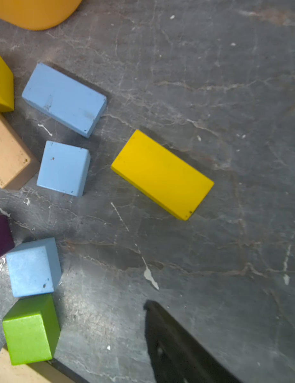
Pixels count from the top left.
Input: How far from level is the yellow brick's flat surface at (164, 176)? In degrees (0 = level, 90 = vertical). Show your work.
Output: Normal (right, down, forward): x=0.20, y=-0.04, z=-0.98
Up: x=0.20, y=-0.03, z=-0.98
Result: 0°
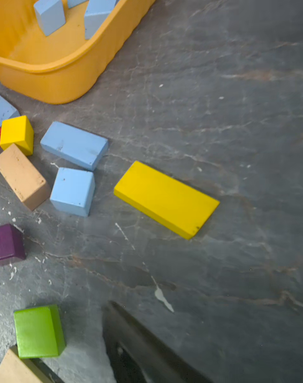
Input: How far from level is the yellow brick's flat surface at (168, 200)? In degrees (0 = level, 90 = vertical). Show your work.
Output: Normal (right, down, forward): x=0.14, y=-0.37, z=-0.92
Up: x=0.14, y=-0.36, z=-0.92
Result: 1°
